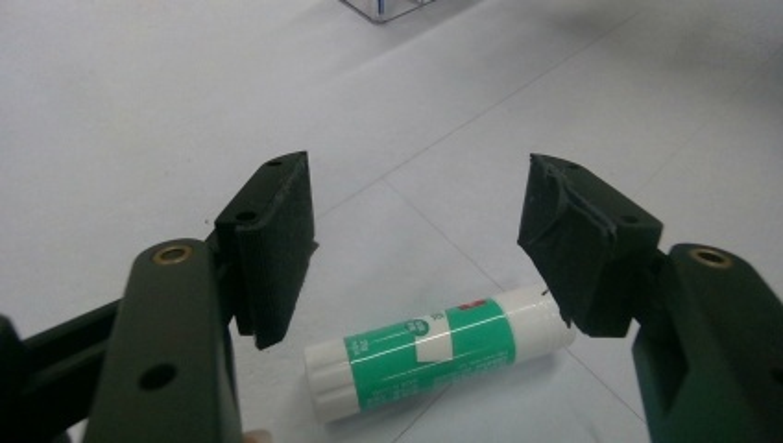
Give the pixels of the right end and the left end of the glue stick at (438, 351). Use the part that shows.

(565, 310) and (311, 391)

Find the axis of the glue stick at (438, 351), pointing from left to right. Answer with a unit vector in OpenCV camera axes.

[0.95, -0.23, 0.21]

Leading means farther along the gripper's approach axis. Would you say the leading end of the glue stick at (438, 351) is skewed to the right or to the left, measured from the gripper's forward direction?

right

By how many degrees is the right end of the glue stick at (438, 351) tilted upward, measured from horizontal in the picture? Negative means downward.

18

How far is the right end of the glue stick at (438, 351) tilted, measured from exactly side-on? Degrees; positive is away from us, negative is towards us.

15

